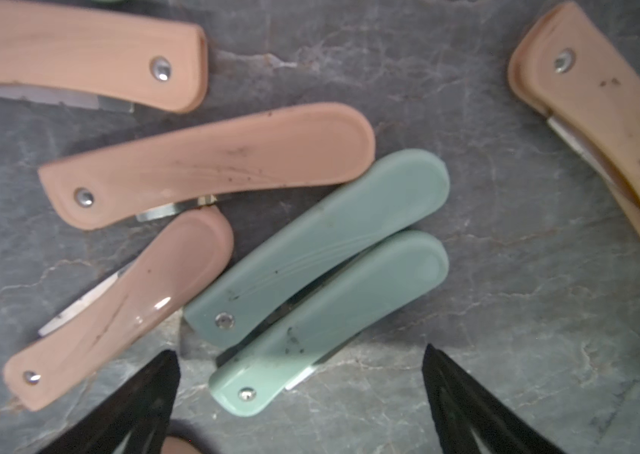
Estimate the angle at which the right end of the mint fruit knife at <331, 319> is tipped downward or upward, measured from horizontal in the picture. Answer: Up by 37°
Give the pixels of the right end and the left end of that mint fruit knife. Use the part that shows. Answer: <438, 240> and <215, 405>
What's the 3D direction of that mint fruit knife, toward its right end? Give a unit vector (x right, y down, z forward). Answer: x=0.80, y=-0.60, z=-0.05
